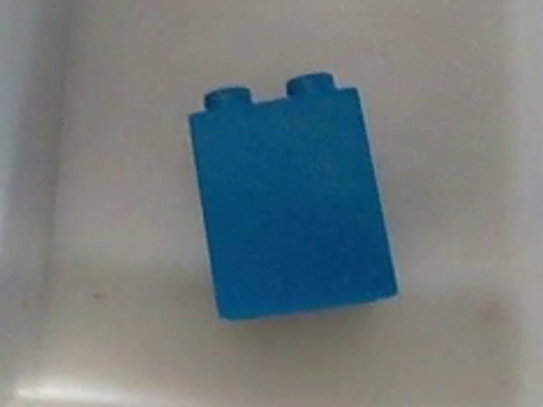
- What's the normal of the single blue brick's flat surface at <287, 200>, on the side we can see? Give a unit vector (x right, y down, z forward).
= (0.00, -0.14, -0.99)
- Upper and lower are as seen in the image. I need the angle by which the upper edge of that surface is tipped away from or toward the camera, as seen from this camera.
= 8° away
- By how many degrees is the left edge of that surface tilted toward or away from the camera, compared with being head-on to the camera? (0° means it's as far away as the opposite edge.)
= 1° toward
